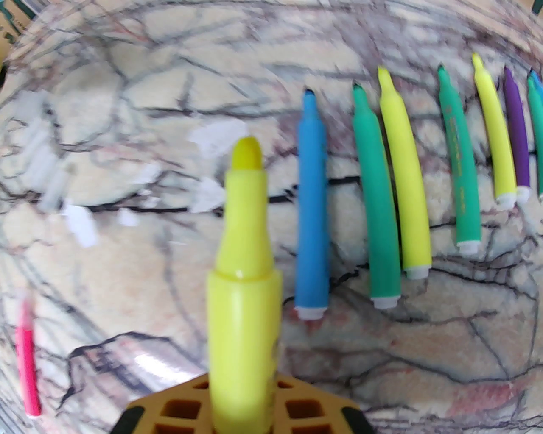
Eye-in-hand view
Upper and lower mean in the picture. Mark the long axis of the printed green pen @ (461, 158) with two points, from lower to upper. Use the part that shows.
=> (468, 254) and (437, 65)
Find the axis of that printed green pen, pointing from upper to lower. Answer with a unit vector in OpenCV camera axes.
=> (-0.11, 0.97, -0.22)
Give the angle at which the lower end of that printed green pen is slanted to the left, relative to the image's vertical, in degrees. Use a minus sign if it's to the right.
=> -9
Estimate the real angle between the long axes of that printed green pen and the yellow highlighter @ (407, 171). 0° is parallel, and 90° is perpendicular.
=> 7 degrees
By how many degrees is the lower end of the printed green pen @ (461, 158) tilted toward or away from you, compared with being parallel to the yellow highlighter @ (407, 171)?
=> 4 degrees toward me
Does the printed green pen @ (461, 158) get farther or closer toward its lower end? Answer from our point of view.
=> closer
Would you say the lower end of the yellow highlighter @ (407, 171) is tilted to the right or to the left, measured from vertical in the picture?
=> to the right
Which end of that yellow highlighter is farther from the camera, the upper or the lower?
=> the upper end
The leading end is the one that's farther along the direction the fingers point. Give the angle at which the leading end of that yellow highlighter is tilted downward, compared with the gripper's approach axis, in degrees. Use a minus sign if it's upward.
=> -49
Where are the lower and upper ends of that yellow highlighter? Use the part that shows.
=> (418, 278) and (379, 67)
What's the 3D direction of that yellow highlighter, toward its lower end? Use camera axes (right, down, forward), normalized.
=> (0.00, 0.97, -0.24)
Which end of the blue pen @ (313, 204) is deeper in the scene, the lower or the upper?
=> the upper end
